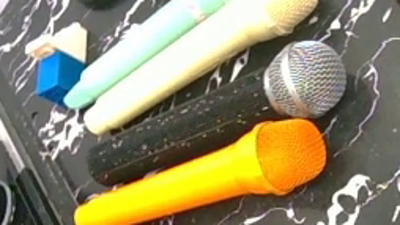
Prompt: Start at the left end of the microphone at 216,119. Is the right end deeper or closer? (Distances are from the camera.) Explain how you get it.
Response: Ends: right 343,64; left 90,174
Axis, left to right (right, down, forward): x=0.73, y=-0.33, z=-0.60
Result: closer

